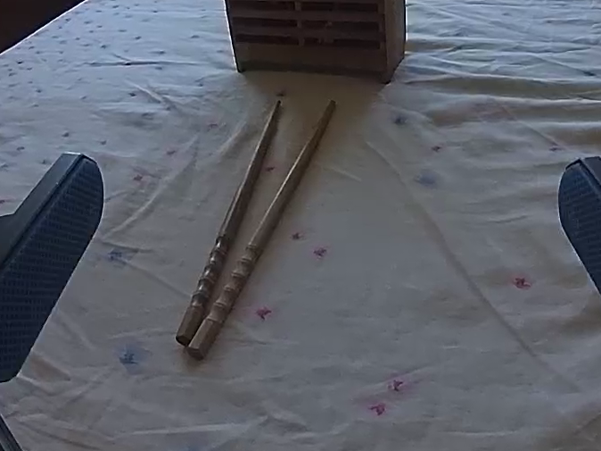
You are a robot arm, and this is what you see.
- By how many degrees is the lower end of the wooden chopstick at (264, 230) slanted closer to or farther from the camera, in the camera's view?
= Closer by 48°.
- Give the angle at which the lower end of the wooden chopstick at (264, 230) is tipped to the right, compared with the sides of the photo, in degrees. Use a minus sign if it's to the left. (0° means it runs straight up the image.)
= -29
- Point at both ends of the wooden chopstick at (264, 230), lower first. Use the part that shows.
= (192, 356) and (335, 101)
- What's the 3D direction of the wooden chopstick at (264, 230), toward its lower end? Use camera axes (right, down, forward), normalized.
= (-0.29, 0.63, -0.72)
